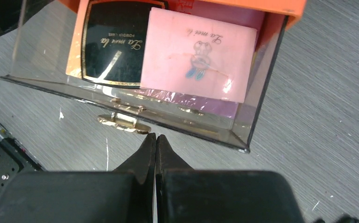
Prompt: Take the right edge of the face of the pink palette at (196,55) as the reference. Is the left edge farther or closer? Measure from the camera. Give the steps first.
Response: Normal (right, down, forward): x=0.11, y=0.07, z=-0.99
Result: closer

